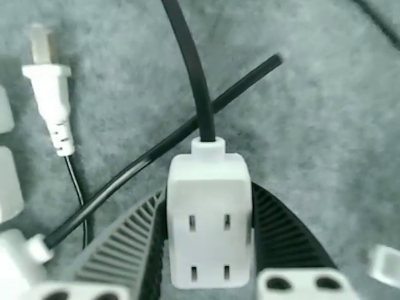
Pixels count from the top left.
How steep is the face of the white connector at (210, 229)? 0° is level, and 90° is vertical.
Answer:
10°
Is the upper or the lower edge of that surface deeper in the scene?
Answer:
The lower edge
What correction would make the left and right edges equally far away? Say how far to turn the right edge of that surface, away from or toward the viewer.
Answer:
Turn it away from the viewer by 3°
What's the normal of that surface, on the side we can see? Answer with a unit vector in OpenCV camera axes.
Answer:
x=-0.08, y=0.25, z=-0.97
